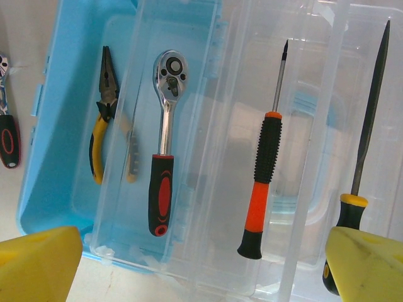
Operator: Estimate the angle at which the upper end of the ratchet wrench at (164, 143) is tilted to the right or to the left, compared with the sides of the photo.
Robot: 5 deg to the right
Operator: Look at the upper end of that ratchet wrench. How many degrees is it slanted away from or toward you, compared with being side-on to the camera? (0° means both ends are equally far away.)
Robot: 1 deg away from me
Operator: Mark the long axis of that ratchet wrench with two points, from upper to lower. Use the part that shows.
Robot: (172, 50) and (156, 236)
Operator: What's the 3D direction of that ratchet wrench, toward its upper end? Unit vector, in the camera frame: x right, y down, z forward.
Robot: [0.08, -1.00, 0.00]
